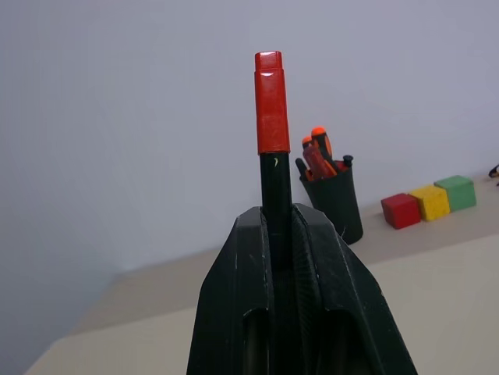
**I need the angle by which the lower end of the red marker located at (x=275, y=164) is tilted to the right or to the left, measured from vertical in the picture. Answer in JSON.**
{"direction": "right", "degrees": 3}

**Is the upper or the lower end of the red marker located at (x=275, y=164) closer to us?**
The lower end

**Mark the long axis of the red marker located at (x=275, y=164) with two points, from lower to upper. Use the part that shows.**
(x=281, y=271) and (x=268, y=51)

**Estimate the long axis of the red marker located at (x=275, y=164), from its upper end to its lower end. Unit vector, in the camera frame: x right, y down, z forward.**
x=0.04, y=0.99, z=-0.16

